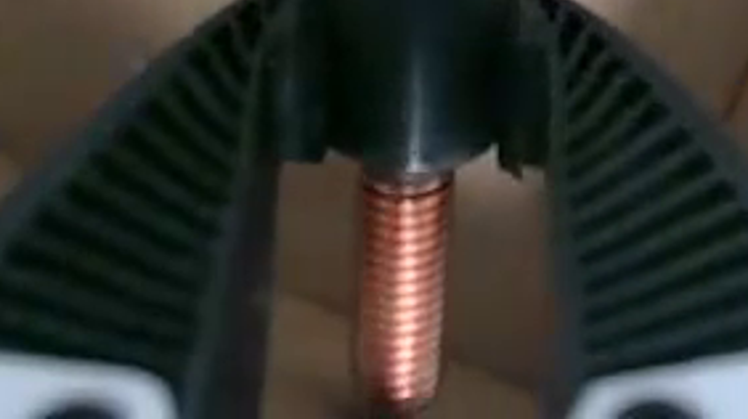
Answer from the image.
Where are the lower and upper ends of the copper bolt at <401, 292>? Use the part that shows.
<395, 415> and <407, 176>
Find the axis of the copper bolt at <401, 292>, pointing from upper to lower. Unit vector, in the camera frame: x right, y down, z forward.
[-0.02, 0.82, 0.57]
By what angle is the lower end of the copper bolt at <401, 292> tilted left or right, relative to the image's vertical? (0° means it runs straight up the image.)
3° left
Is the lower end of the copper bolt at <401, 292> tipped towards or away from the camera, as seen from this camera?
away from the camera
